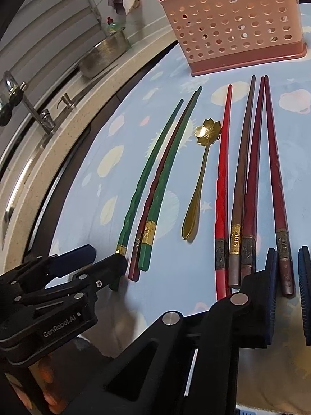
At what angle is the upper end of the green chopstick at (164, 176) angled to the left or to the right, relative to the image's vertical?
to the right by 18 deg
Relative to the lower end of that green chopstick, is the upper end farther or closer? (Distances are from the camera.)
farther
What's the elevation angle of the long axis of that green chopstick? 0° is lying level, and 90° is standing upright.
0 deg
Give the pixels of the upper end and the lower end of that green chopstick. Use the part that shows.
(201, 86) and (142, 270)
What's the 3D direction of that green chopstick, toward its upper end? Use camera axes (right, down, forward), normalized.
x=0.25, y=-0.87, z=0.42
